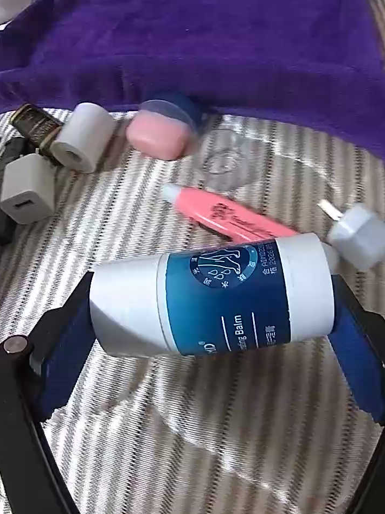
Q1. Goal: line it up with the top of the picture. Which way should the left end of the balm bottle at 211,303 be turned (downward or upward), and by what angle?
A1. Turn it upward by 8°

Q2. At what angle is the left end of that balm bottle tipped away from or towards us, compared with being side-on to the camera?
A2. Away from us by 7°

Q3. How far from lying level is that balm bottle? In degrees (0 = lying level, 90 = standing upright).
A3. 1°

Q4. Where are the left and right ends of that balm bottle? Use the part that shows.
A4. 90,316 and 331,280

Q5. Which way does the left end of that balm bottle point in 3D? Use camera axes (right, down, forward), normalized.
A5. (-0.98, 0.16, 0.14)

